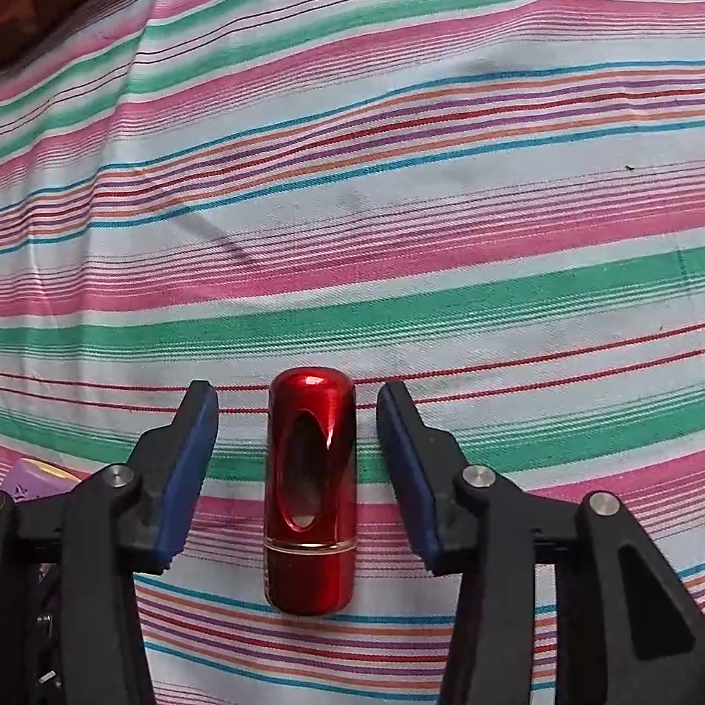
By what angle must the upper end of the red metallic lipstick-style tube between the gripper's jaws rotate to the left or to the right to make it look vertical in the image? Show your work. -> Ends: upper (312, 367); lower (308, 616)
Result: Turn it 1 deg left
